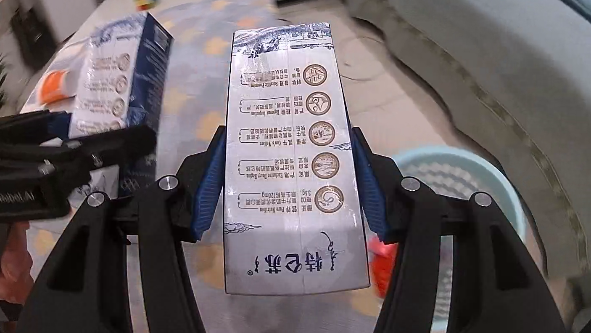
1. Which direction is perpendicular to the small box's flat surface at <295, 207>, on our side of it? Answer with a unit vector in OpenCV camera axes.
(-0.06, -0.26, -0.96)
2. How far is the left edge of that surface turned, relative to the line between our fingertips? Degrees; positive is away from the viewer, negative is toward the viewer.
4
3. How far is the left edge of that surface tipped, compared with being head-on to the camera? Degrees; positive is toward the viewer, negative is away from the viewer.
-4
